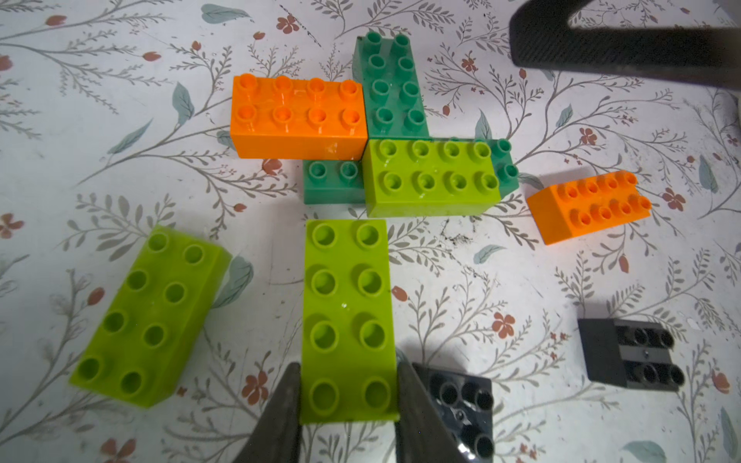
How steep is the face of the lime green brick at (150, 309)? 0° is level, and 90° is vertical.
2°.
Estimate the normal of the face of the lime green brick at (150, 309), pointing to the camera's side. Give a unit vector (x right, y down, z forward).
x=0.24, y=-0.35, z=-0.91
